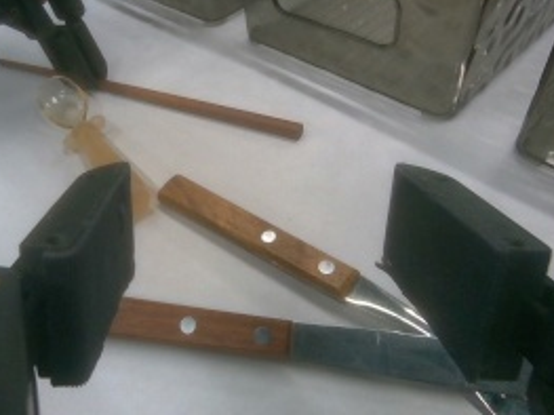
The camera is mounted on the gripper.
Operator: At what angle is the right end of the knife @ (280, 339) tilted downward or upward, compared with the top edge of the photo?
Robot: Down by 8 degrees
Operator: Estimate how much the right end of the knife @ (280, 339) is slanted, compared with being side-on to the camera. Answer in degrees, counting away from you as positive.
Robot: -3
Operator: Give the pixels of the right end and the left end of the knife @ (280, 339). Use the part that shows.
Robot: (467, 364) and (113, 317)
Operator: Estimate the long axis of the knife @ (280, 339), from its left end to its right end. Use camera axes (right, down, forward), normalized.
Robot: [0.99, 0.07, -0.08]
